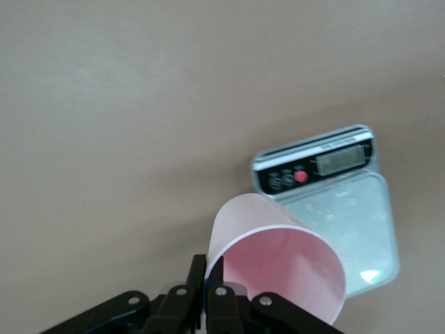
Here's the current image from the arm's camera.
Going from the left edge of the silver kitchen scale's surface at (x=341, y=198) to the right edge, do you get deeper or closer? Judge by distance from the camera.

Deeper

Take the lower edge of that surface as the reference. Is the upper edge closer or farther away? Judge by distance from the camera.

Closer

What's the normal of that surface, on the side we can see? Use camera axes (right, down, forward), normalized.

x=0.12, y=0.13, z=-0.98

